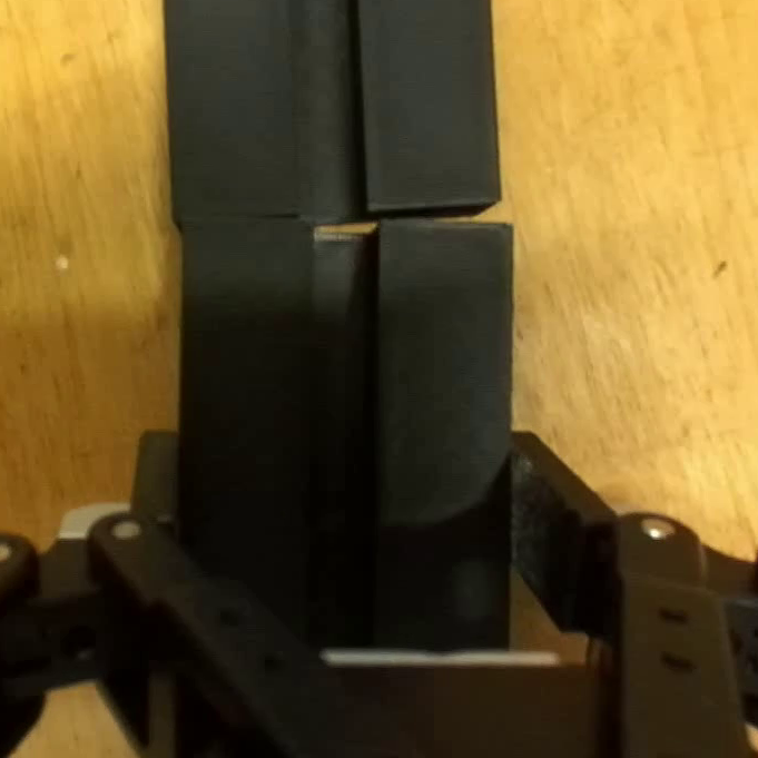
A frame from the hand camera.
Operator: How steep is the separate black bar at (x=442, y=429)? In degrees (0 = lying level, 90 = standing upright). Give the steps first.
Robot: Ends: lower (x=448, y=651); upper (x=436, y=217)
Axis, upper to lower (right, down, forward): x=0.03, y=0.99, z=0.11
Up: x=0.17, y=0.00, z=-0.99
Result: 6 degrees
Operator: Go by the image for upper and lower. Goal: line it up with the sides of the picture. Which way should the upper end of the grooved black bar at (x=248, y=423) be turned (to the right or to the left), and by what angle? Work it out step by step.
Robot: Ends: upper (x=243, y=220); lower (x=253, y=635)
Result: Turn it right by 1 degree
